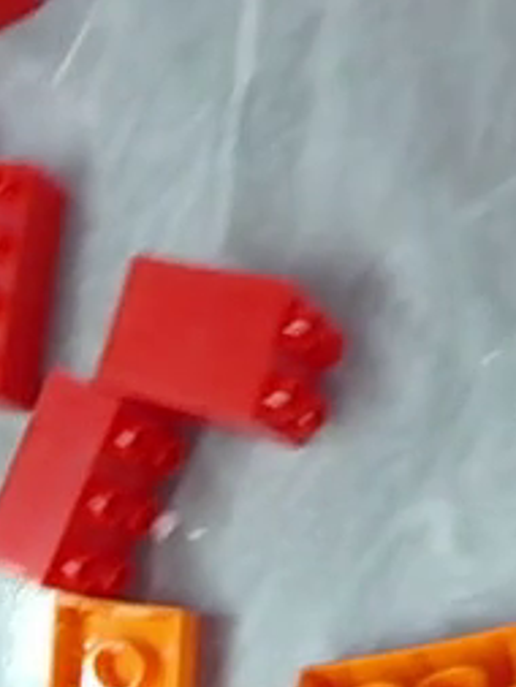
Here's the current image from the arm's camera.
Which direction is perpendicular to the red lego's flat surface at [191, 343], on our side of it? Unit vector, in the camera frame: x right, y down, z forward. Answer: x=-0.35, y=-0.27, z=-0.90
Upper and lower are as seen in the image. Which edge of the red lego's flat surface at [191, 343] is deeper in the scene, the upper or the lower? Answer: upper
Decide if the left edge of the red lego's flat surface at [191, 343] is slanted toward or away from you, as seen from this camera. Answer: away
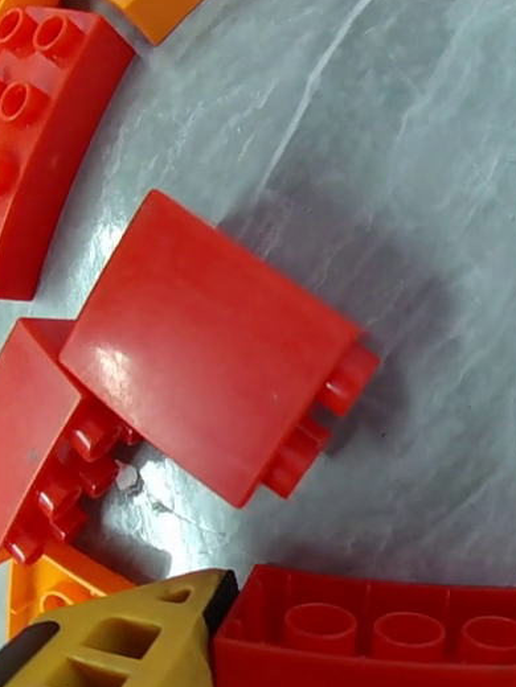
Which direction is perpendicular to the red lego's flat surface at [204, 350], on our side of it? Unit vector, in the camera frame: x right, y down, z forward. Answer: x=-0.26, y=0.02, z=-0.96
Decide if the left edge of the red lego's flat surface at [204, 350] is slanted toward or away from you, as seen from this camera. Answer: away
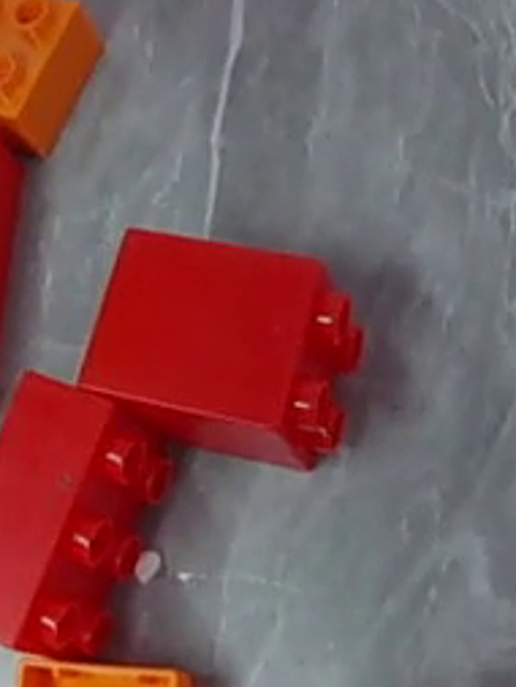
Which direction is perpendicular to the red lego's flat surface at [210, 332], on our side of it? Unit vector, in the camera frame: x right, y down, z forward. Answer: x=-0.22, y=-0.33, z=-0.92
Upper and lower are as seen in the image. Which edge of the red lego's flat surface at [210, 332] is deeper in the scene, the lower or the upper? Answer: upper
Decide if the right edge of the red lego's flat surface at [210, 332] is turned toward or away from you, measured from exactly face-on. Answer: toward
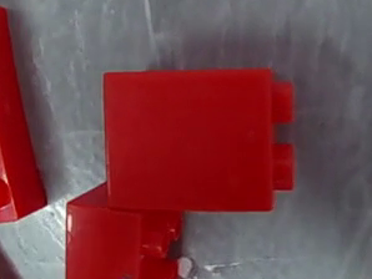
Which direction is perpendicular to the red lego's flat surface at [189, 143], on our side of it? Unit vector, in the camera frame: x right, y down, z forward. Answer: x=-0.19, y=0.10, z=-0.98
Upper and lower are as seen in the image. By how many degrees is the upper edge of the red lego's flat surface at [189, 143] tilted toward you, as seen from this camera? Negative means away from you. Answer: 7
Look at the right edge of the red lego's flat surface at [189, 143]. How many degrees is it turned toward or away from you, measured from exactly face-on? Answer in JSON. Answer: {"direction": "toward", "degrees": 11}
